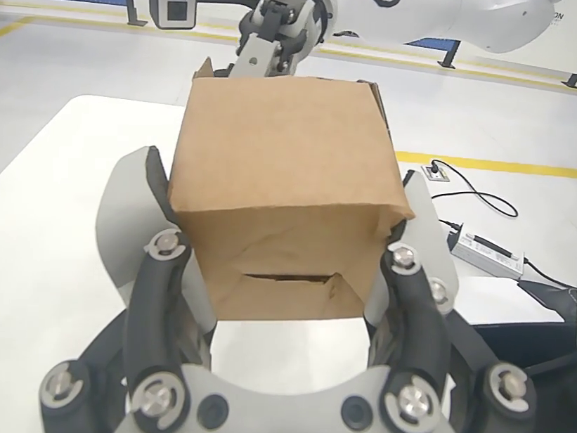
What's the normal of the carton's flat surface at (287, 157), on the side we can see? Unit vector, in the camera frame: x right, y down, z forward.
(0.05, -0.45, -0.89)
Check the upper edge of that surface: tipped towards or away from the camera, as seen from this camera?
Away from the camera
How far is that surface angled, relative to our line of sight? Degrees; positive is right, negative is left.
4
